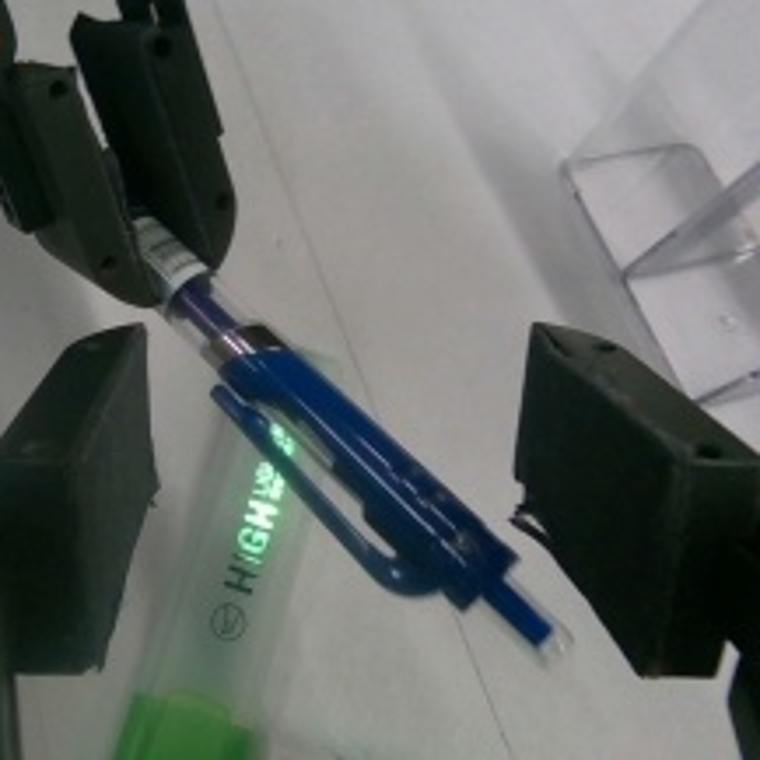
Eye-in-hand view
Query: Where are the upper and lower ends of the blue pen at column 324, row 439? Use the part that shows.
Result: column 123, row 237 and column 548, row 664
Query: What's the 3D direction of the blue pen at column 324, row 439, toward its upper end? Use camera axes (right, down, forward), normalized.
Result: [-0.71, -0.66, 0.26]
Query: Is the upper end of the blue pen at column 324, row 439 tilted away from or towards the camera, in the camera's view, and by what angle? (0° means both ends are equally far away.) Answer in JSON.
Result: {"direction": "away", "degrees": 17}
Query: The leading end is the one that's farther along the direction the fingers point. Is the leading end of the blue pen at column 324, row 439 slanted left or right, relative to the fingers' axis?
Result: left
